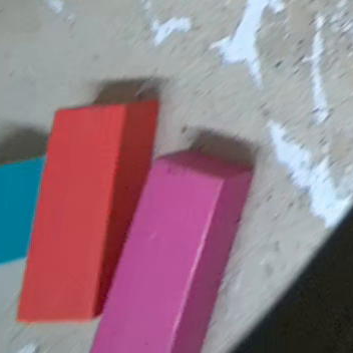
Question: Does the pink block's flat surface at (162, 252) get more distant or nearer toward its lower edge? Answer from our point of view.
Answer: more distant

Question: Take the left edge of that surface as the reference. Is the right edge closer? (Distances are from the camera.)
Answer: yes

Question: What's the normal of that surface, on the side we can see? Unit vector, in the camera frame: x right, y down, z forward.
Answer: x=-0.66, y=0.14, z=-0.74

